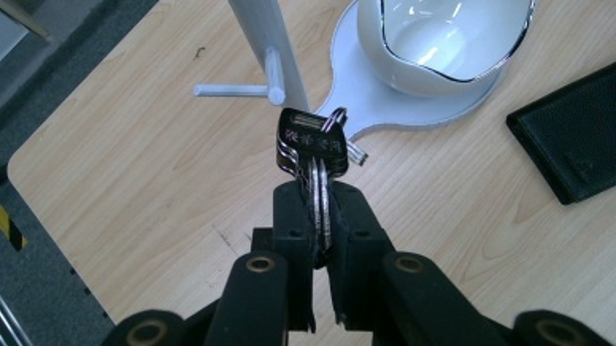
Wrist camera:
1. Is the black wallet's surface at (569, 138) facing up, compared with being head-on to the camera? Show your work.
Normal (right, down, forward): x=-0.12, y=-0.22, z=-0.97
Result: Yes.
